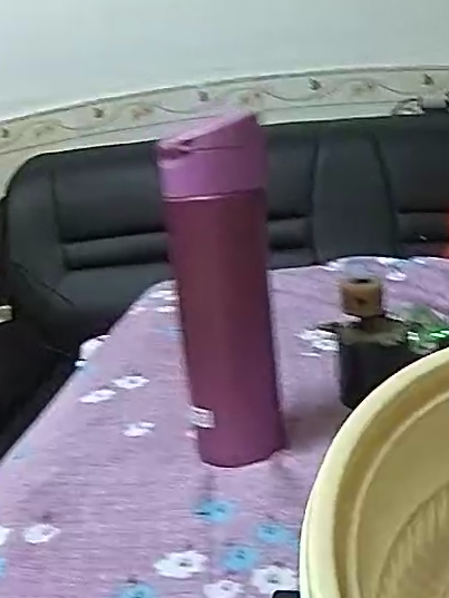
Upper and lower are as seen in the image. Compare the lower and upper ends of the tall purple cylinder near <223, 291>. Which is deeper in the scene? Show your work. Ends: upper <204, 117>; lower <249, 464>
Axis, lower to upper (right, down, forward): (-0.14, -0.97, -0.20)
Result: Lower
